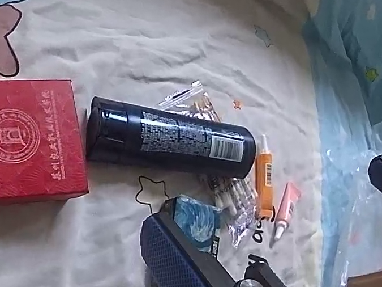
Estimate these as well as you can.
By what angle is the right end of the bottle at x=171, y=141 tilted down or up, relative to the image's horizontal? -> down by 11 degrees
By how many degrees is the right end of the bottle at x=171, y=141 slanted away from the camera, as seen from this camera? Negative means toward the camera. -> 29
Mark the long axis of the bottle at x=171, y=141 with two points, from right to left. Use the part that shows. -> x=255, y=157 and x=86, y=125
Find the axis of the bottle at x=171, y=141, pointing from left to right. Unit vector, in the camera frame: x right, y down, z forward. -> (0.85, 0.16, 0.51)
